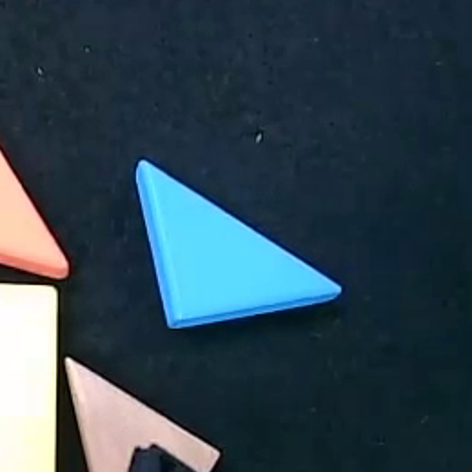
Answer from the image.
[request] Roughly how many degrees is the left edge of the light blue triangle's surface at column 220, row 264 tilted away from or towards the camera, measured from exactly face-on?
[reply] 15 degrees towards
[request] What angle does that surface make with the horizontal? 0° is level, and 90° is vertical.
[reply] 2 degrees
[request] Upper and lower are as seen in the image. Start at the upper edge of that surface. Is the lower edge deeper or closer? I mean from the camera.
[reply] closer
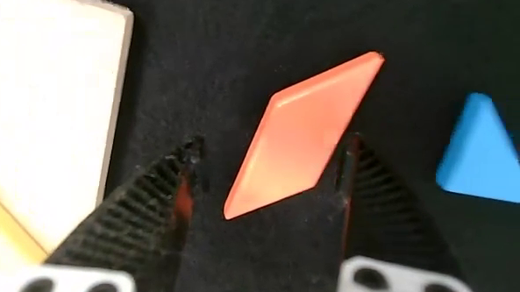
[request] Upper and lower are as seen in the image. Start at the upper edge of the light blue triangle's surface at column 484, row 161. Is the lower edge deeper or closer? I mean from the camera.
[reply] deeper
